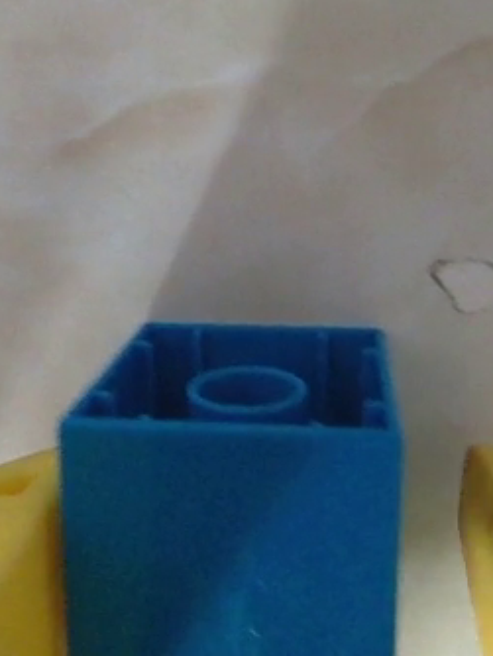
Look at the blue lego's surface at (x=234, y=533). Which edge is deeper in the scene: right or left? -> The left edge
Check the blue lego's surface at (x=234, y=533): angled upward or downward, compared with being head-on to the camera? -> Downward
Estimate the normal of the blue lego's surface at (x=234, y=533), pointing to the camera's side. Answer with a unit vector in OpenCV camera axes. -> (-0.13, 0.30, -0.95)
